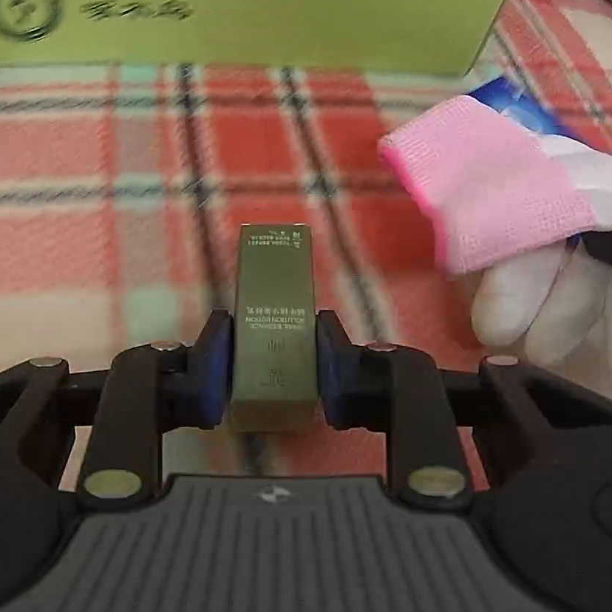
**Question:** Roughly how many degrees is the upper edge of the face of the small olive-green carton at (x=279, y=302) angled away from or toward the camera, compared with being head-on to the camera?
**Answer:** 33° away

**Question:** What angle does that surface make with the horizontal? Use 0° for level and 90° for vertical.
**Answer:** 12°

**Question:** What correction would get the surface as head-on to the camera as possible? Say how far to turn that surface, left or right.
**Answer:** 0°

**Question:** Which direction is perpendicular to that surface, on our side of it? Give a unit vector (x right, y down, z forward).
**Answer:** x=0.04, y=-0.54, z=-0.84

